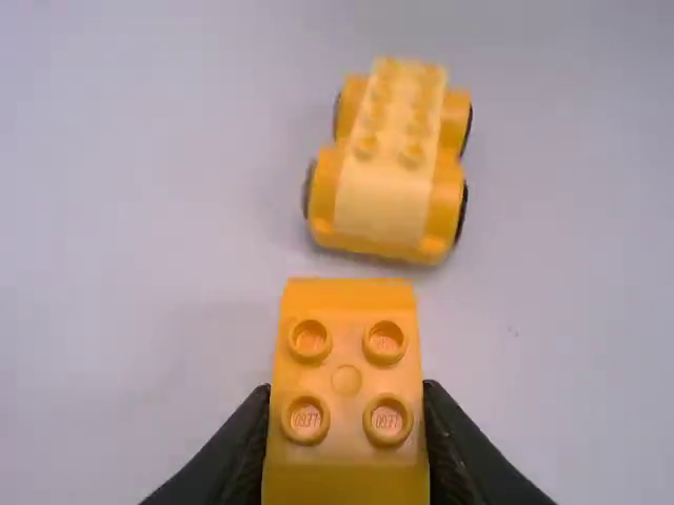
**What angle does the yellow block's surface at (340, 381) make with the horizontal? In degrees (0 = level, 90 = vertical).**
6°

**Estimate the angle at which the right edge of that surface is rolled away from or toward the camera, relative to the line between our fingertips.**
1° toward the camera

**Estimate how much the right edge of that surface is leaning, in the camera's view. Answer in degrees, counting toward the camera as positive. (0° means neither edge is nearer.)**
2

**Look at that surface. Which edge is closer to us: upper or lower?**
the lower edge

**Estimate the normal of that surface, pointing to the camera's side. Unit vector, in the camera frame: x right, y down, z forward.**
x=-0.04, y=-0.44, z=-0.89

